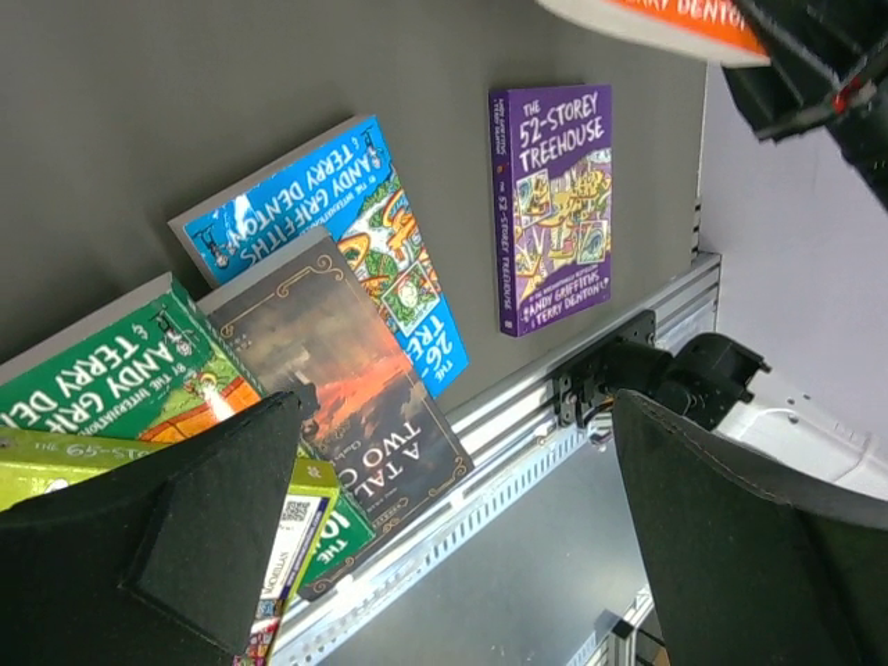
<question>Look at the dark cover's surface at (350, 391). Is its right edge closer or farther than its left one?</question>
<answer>Farther</answer>
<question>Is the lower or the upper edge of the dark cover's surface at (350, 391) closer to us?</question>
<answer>Upper</answer>
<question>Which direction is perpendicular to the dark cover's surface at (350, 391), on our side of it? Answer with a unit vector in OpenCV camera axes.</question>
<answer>[0.47, 0.41, -0.78]</answer>
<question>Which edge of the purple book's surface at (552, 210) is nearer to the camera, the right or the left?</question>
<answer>Left</answer>
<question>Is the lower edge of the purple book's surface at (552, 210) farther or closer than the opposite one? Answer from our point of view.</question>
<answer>Farther</answer>
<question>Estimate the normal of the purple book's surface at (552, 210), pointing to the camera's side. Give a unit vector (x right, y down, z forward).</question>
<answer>[0.65, 0.24, -0.72]</answer>
